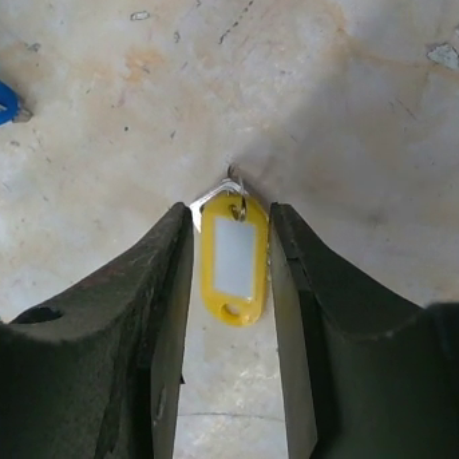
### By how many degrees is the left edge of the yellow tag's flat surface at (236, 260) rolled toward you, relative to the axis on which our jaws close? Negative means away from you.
-20

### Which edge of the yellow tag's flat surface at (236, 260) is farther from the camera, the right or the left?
Left

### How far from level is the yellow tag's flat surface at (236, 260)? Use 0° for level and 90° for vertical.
1 degree

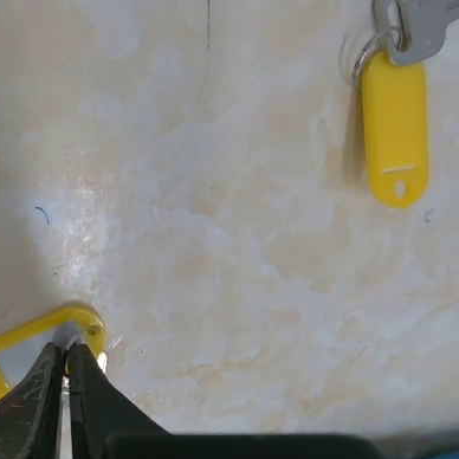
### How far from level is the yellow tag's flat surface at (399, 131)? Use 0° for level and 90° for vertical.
14 degrees

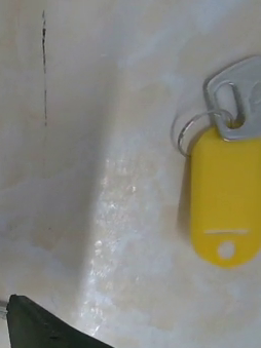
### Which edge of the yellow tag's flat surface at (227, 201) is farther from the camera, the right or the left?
Right

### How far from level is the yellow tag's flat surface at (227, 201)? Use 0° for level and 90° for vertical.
13 degrees

